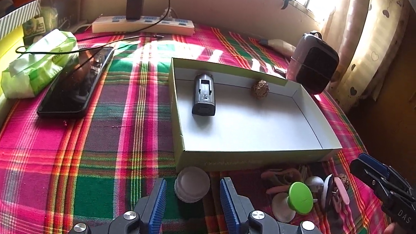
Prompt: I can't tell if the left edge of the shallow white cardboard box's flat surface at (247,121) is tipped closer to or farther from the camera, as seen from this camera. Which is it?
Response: Closer.

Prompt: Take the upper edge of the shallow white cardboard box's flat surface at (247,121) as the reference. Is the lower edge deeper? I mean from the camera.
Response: No.

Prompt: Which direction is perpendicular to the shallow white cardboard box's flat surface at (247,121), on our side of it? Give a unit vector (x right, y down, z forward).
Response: [0.28, -0.67, -0.69]

